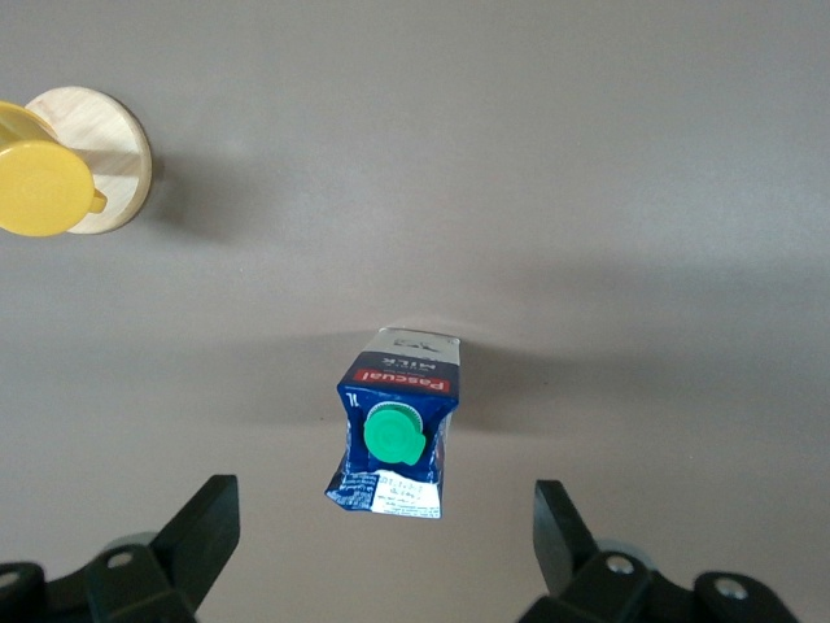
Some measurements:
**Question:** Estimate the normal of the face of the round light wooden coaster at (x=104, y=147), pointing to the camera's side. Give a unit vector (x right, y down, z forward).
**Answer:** (-0.04, 0.11, -0.99)

